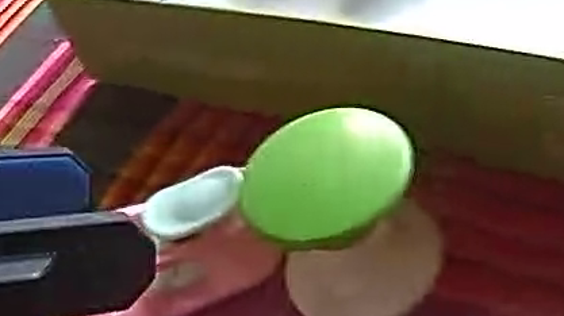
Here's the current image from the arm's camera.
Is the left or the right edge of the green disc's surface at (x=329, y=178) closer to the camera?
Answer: Right.
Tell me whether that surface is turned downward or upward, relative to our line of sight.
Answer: Up.
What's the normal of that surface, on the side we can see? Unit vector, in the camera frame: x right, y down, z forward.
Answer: x=-0.33, y=-0.68, z=-0.66
